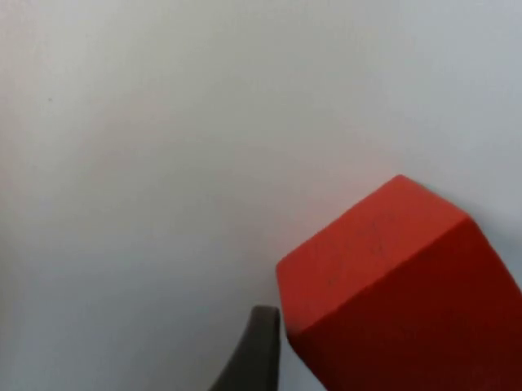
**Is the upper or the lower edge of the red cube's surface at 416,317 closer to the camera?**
upper

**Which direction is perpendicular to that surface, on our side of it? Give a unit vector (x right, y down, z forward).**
[0.05, 0.25, -0.97]

